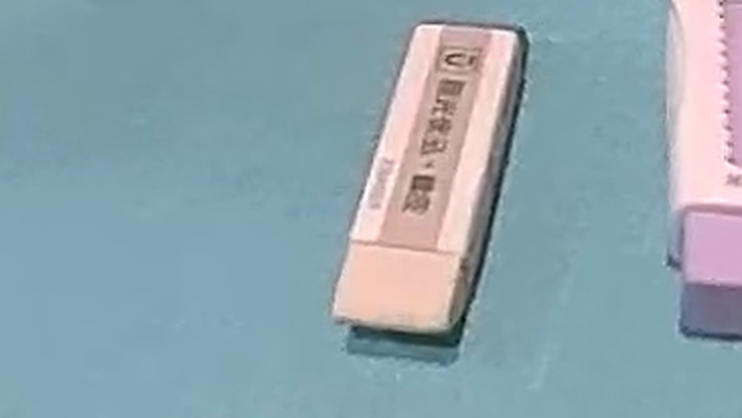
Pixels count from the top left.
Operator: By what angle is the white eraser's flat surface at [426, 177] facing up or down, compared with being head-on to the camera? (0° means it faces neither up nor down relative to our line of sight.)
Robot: Up by 41°
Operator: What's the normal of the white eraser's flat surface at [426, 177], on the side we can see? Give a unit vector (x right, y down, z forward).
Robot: x=-0.12, y=-0.64, z=-0.76
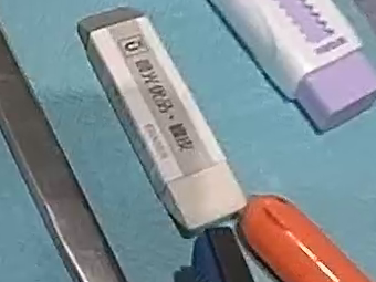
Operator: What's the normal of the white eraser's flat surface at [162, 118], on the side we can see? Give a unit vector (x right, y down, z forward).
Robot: x=0.15, y=-0.44, z=-0.88
